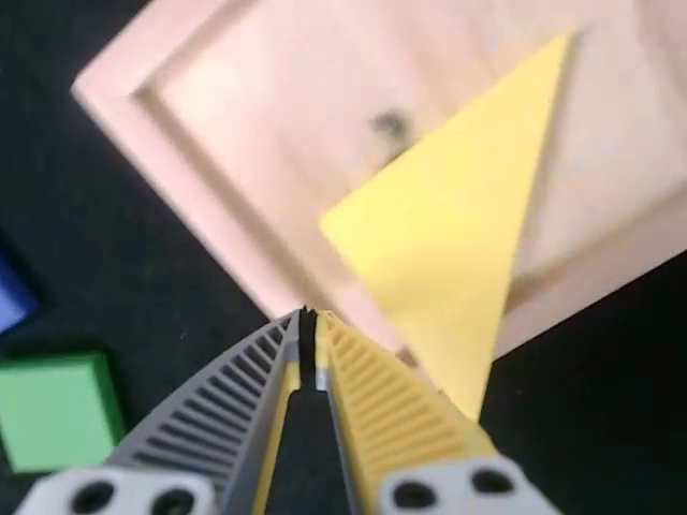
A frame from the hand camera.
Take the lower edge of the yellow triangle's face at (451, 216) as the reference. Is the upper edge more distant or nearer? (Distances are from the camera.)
nearer
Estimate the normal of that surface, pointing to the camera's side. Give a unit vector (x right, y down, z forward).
(-0.05, 0.33, -0.94)
